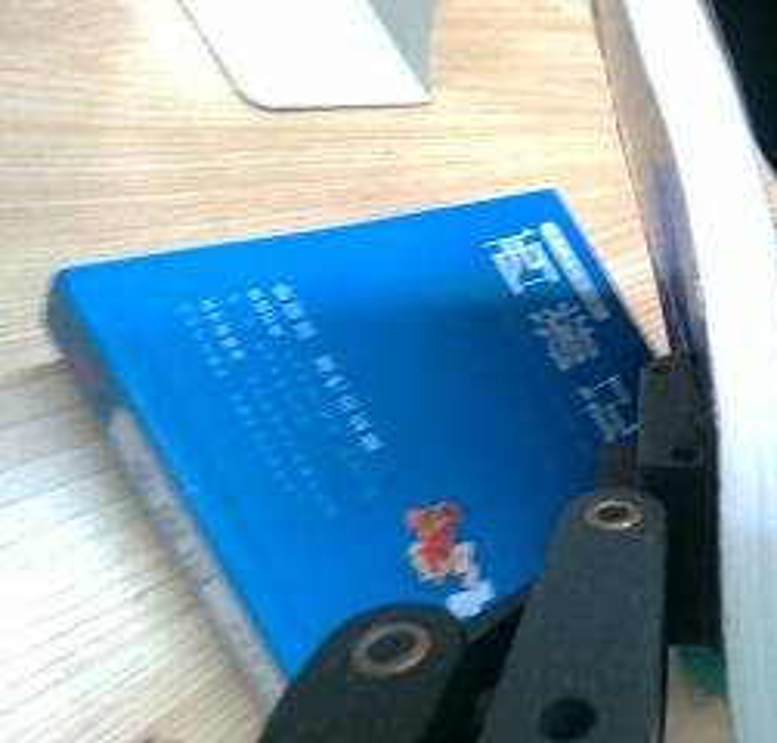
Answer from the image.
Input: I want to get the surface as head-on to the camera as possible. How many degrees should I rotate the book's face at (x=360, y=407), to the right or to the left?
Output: Turn it 19° to the left.
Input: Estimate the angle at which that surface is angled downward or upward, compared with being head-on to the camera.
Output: 24° upward.
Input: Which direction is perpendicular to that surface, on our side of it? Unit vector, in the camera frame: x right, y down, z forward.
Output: x=0.33, y=-0.43, z=-0.84
